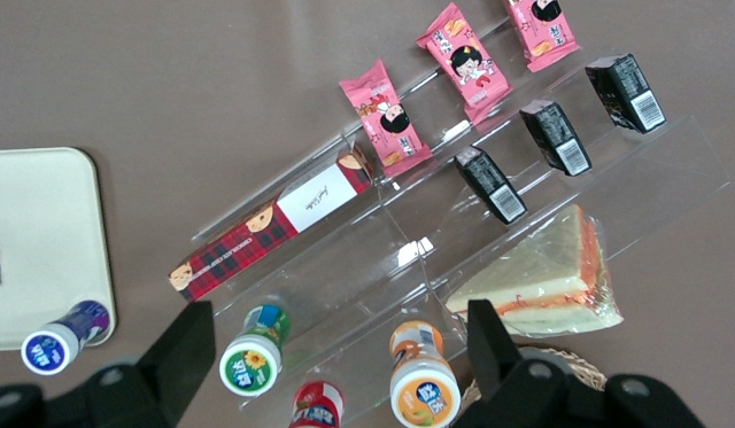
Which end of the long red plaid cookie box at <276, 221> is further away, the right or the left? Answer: Left
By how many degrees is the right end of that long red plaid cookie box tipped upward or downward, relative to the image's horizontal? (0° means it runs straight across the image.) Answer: 34° up
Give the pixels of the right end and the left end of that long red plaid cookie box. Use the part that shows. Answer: <366, 160> and <175, 290>
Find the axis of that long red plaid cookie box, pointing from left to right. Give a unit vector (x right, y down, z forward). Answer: (0.82, -0.55, -0.17)
